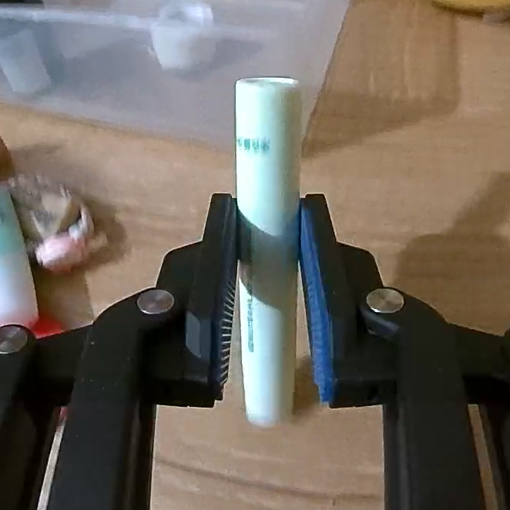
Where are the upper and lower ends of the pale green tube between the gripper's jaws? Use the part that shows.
(266,78) and (270,425)
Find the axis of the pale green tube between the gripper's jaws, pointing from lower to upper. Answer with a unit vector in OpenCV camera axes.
(-0.02, -0.84, -0.54)
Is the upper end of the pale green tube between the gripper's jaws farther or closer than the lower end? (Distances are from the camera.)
Closer
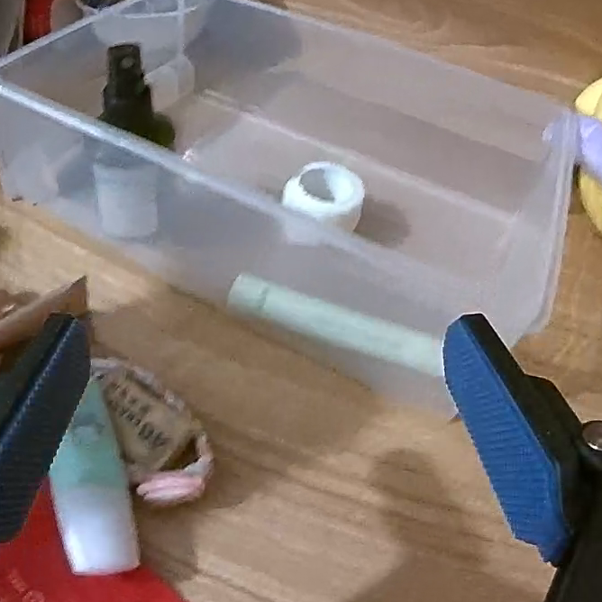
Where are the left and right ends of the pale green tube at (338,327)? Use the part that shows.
(228,289) and (447,361)
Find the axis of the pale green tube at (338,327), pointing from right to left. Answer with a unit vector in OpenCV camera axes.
(-0.88, -0.30, 0.36)
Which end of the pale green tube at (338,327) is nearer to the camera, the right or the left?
Right
